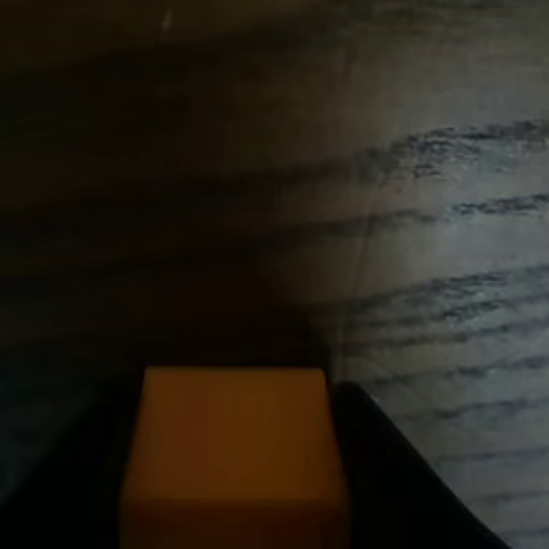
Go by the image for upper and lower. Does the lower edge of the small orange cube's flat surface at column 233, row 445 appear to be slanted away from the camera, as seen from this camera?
no
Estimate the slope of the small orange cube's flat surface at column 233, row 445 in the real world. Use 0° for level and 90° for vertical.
82 deg
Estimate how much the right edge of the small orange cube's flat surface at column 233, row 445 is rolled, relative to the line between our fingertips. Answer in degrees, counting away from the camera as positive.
0
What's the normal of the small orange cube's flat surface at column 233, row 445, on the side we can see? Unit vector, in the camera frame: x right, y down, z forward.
[0.01, -0.85, -0.52]
